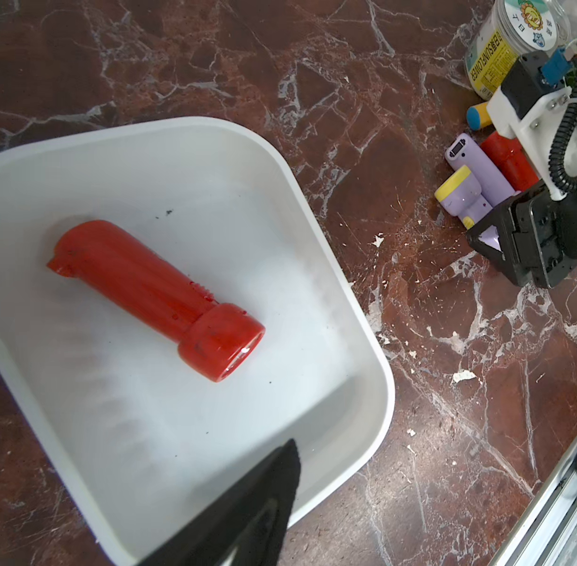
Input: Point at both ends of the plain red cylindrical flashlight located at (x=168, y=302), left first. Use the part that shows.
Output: (x=67, y=231) and (x=246, y=356)
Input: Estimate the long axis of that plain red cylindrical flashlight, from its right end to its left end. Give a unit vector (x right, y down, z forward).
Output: [-0.77, -0.61, 0.19]
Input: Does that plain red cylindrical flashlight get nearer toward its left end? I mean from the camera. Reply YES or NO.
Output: NO
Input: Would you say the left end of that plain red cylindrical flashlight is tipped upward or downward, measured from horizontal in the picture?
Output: Upward
